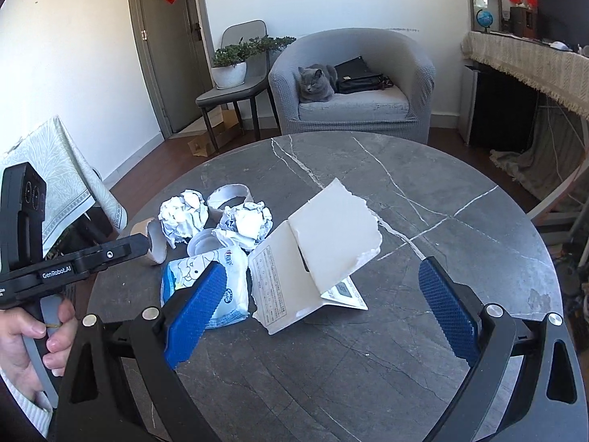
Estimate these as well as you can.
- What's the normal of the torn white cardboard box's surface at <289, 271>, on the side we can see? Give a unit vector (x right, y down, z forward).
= (-0.72, -0.35, -0.60)
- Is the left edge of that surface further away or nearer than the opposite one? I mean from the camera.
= further away
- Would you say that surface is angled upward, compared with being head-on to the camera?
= yes
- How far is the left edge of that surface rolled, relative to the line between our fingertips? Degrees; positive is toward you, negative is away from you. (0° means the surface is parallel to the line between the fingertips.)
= -41
